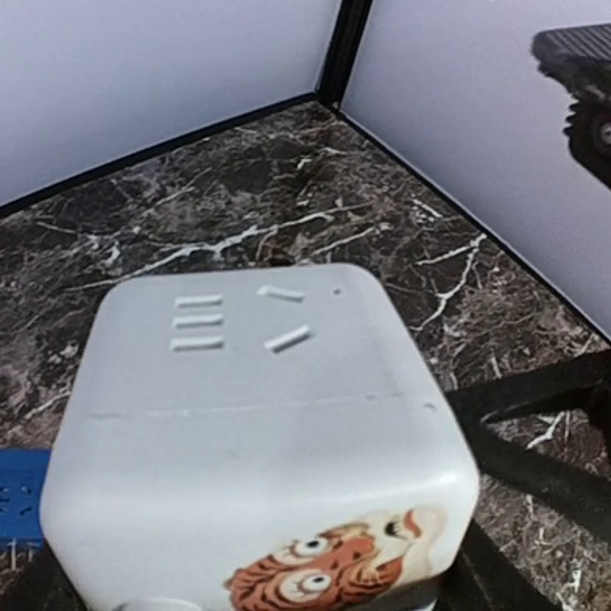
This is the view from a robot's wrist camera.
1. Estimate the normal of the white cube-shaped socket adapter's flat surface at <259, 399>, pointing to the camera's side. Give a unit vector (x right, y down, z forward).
[0.00, -0.83, -0.55]
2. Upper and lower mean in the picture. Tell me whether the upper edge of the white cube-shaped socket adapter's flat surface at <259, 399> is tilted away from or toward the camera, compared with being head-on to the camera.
away
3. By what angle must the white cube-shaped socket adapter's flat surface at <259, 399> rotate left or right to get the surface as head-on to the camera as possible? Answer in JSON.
{"turn": "right", "degrees": 3}
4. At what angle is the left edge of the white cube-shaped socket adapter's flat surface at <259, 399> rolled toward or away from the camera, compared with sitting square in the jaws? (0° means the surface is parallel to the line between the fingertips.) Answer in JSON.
{"direction": "away", "degrees": 1}
